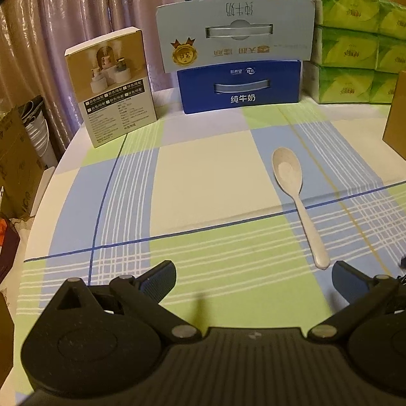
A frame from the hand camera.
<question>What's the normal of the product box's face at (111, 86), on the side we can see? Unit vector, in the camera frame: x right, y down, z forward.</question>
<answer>[0.46, 0.59, -0.66]</answer>
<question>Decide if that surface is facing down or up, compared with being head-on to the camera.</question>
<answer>down</answer>
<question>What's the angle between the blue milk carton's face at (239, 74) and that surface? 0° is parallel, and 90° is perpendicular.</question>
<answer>24 degrees</answer>
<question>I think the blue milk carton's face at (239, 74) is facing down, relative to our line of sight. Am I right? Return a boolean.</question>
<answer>true</answer>
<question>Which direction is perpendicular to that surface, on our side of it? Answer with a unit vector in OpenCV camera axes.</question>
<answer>[0.06, 0.69, -0.73]</answer>
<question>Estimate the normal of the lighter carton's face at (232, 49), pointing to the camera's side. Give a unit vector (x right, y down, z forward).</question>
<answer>[0.08, 0.71, -0.70]</answer>
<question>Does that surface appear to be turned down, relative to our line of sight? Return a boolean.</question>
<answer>true</answer>
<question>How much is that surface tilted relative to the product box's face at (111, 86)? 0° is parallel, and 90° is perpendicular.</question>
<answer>23 degrees</answer>
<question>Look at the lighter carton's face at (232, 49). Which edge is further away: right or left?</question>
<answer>the right edge</answer>
